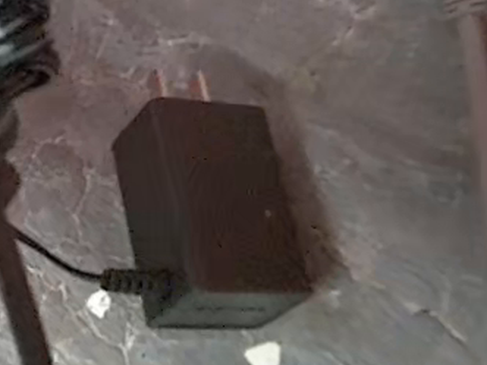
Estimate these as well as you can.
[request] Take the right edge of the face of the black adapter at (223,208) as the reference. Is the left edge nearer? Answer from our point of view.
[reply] Yes.
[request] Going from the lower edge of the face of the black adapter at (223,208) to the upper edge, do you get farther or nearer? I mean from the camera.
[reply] Farther.
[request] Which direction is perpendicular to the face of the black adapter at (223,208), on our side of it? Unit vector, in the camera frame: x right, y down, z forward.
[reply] x=0.62, y=-0.39, z=-0.68
